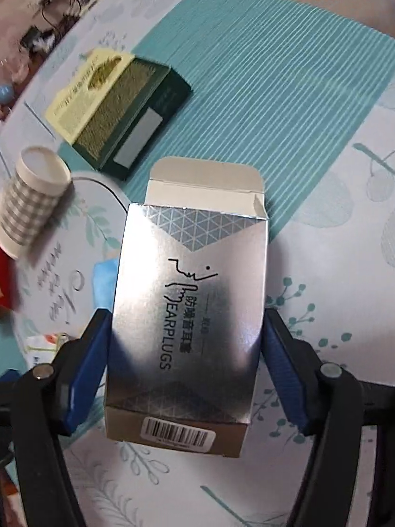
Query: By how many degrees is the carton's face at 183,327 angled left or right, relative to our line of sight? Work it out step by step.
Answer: Normal (right, down, forward): (0.00, -0.15, -0.99)
Result: 3° left
